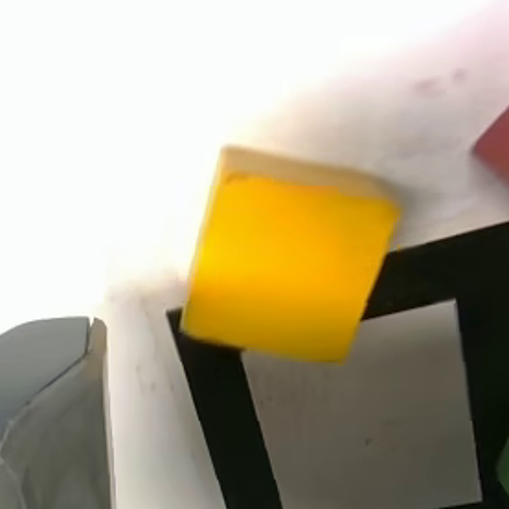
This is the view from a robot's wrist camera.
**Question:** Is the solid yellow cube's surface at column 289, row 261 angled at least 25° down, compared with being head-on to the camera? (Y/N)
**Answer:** N

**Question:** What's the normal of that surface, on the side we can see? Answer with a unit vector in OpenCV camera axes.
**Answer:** [0.05, 0.25, -0.97]

